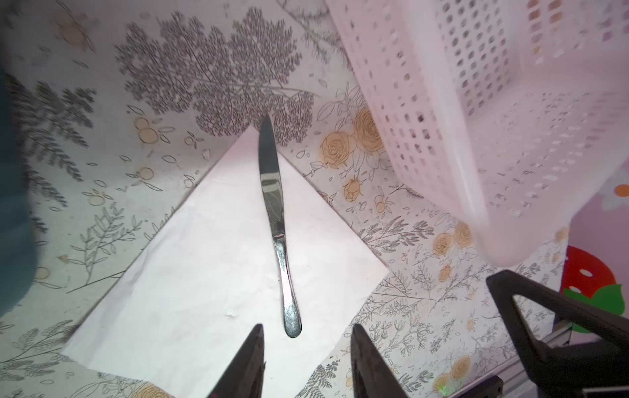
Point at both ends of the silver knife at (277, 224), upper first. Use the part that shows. (261, 115) and (294, 338)
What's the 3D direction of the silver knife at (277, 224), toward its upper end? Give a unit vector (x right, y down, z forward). [-0.11, -0.97, -0.21]
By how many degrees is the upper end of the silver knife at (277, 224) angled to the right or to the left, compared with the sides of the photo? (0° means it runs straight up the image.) 8 degrees left.
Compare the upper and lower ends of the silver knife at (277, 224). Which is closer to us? Upper.
